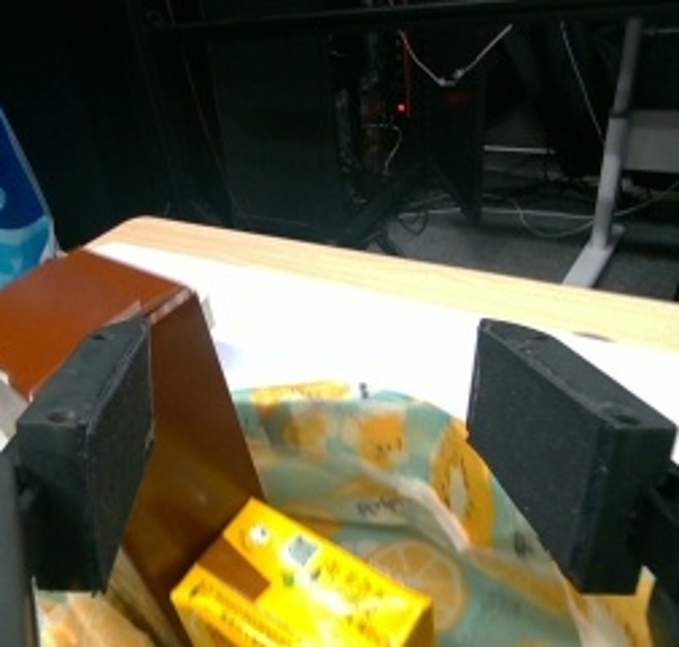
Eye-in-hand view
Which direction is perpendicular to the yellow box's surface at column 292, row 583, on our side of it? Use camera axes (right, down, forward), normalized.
[-0.08, -0.80, -0.59]

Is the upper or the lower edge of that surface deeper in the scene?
Upper

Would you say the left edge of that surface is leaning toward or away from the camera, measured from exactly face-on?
Away

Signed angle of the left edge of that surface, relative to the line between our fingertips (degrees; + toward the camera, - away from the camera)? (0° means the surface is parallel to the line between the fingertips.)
-10

